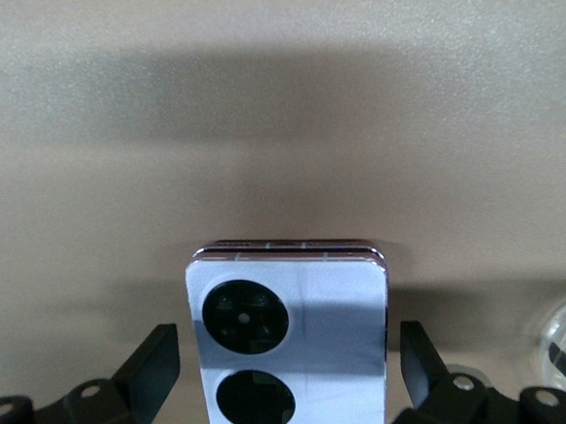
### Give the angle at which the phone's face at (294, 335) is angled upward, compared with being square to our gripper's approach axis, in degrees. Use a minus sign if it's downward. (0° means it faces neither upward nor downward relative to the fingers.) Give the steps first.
Normal (right, down, forward): (-0.15, 0.34, -0.93)
Fingers: (0.07, -0.17, 0.98)
Result: -10

